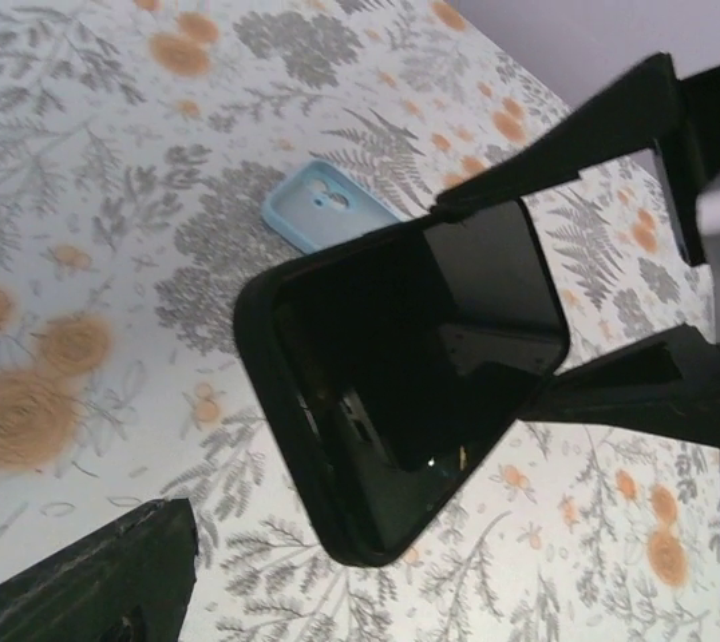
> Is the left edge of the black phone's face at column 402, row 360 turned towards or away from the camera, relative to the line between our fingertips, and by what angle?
Towards the camera by 54 degrees
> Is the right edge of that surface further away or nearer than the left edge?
Further away
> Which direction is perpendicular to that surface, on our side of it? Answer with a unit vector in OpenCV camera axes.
[0.71, -0.21, -0.68]
